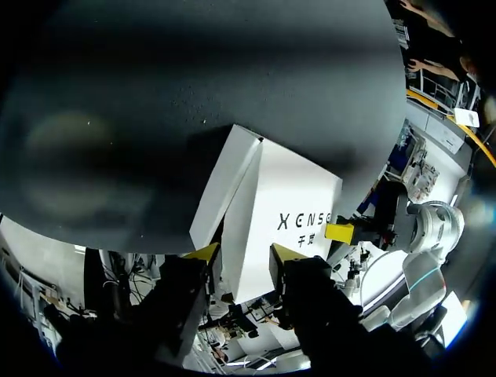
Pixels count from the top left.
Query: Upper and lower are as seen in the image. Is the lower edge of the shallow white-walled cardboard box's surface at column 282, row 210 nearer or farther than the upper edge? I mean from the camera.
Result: Farther
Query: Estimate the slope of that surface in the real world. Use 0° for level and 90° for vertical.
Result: 27°
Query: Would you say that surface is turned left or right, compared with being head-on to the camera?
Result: Right
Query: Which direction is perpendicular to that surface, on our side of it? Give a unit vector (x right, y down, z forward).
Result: x=0.63, y=0.14, z=-0.77
